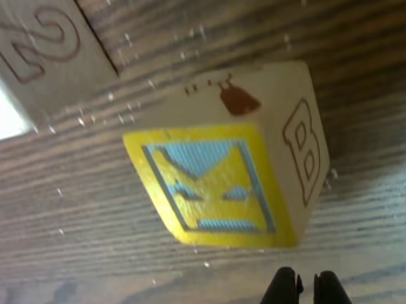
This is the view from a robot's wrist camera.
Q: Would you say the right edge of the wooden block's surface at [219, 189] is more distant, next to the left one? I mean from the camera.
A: no
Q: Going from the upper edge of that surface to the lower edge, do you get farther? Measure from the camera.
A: yes
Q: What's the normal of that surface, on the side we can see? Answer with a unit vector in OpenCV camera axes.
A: [-0.44, 0.53, -0.72]
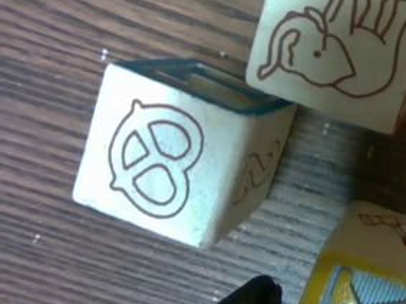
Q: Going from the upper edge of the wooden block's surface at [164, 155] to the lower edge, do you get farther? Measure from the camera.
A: yes
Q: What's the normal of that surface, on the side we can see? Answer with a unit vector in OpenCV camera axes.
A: [-0.44, 0.23, -0.87]
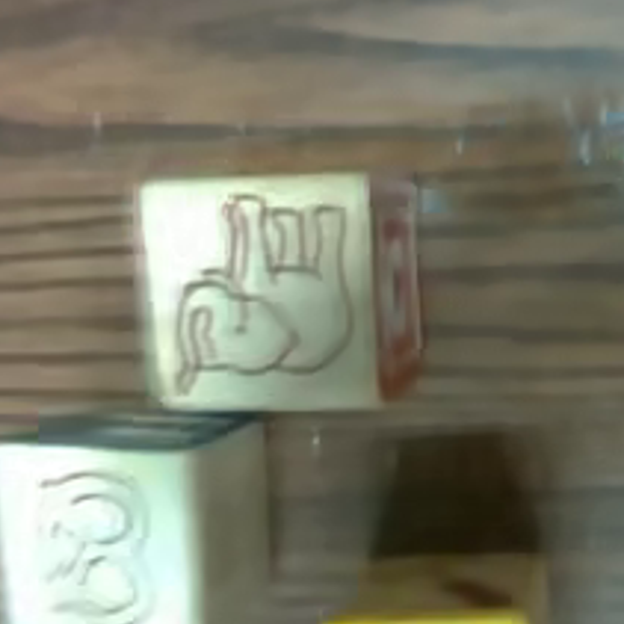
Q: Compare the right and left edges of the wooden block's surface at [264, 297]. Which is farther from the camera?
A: the left edge
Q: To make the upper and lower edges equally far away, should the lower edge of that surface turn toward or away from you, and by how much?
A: turn it toward me by 4°
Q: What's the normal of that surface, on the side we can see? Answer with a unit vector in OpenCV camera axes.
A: [-0.29, 0.08, -0.95]
